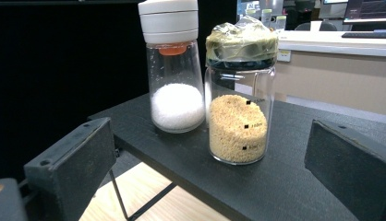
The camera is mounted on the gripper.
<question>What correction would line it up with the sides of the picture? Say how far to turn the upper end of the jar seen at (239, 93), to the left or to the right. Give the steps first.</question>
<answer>Ends: upper (241, 17); lower (238, 164)
Result: turn it 1° to the left</answer>
